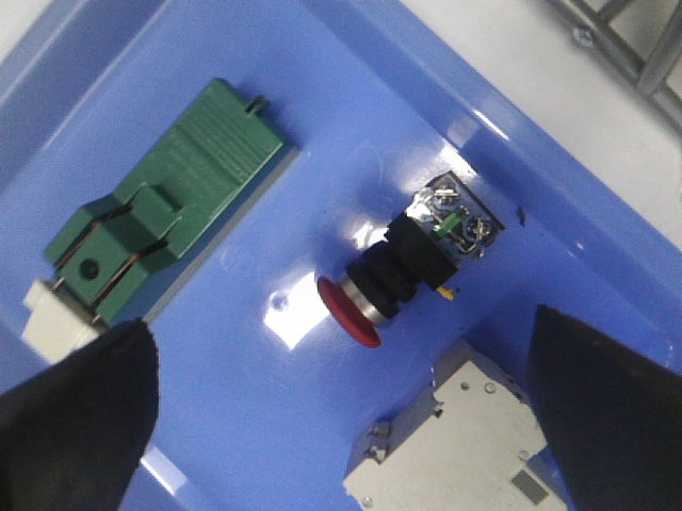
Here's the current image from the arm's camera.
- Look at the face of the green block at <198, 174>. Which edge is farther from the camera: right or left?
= Left
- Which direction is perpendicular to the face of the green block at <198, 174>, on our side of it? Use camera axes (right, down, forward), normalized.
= x=-0.10, y=0.05, z=-0.99
